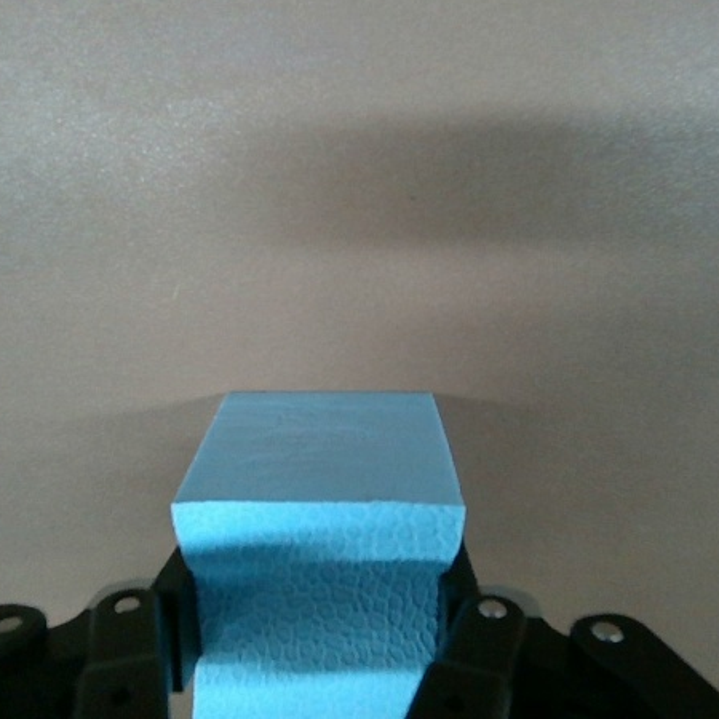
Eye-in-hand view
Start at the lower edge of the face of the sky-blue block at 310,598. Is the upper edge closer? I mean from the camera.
Yes.

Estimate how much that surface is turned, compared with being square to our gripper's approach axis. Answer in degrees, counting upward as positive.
-11

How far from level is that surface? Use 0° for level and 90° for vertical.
1°.

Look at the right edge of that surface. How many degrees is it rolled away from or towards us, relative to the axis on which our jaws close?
Away by 2°.

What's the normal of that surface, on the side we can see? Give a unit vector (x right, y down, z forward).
[0.02, 0.31, -0.95]

